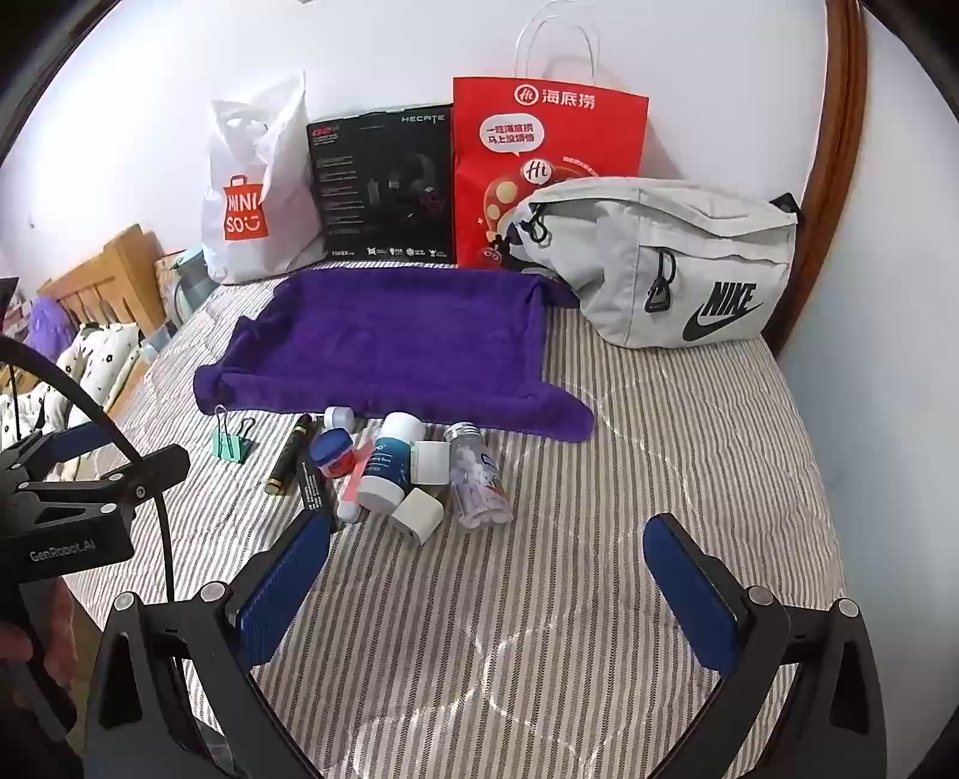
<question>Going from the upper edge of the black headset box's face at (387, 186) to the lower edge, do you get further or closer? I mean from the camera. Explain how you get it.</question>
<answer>Normal (right, down, forward): [-0.17, 0.71, -0.68]
Result: Further</answer>
